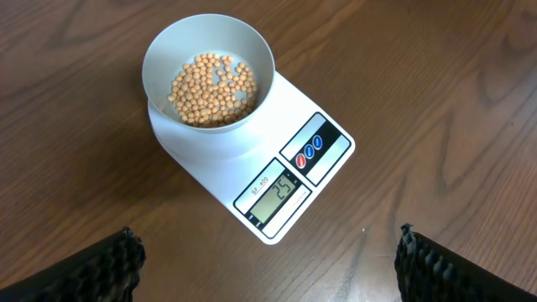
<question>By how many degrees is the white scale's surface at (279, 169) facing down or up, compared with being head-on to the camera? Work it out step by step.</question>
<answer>Normal (right, down, forward): x=0.14, y=-0.20, z=-0.97
Result: 8 deg up.</answer>
